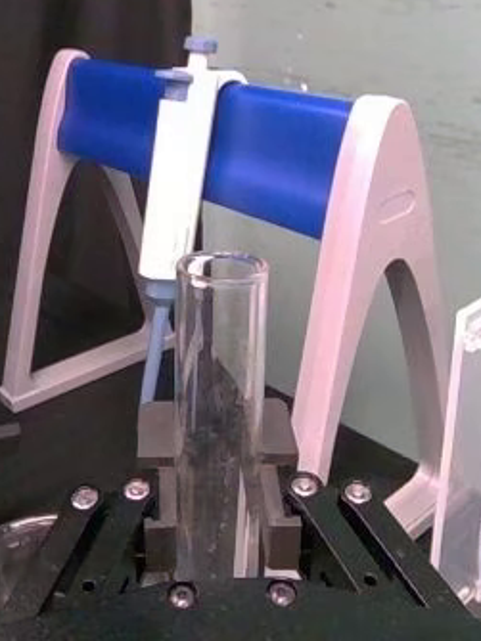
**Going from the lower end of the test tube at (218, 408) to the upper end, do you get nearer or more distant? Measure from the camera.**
nearer

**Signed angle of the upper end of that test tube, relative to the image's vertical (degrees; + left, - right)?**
-1

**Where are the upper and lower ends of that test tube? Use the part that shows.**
(219, 253) and (216, 580)

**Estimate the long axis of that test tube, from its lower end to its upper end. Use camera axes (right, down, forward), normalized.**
[0.02, -0.94, -0.34]

